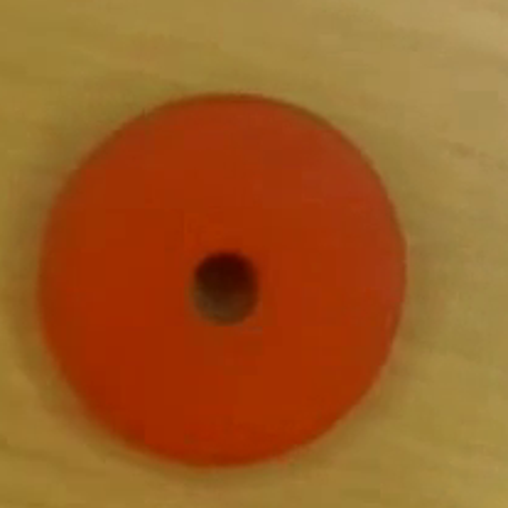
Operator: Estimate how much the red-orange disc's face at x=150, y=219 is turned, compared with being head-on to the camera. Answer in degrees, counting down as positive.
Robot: -2
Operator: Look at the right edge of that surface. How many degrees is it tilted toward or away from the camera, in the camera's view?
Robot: away by 6°
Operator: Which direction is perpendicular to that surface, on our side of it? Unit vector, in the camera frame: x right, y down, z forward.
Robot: [0.16, -0.01, -0.99]
